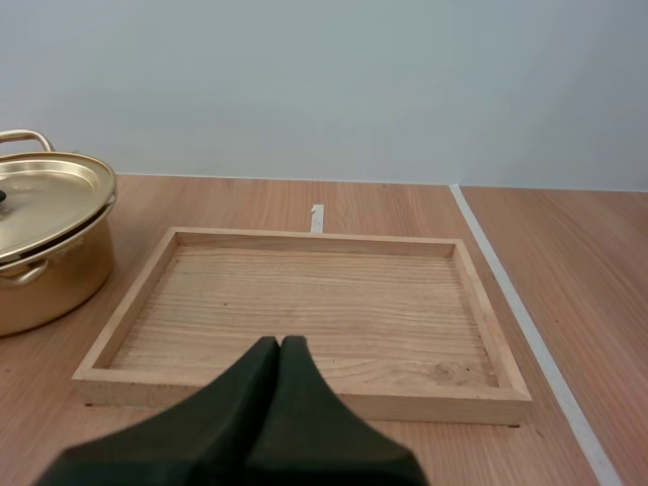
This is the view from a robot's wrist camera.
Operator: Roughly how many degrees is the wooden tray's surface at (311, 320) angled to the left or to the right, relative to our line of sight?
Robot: 0 deg
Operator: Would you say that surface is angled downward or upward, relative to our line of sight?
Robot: up
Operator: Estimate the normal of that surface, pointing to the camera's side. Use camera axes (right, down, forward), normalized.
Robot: x=0.02, y=-0.81, z=-0.59
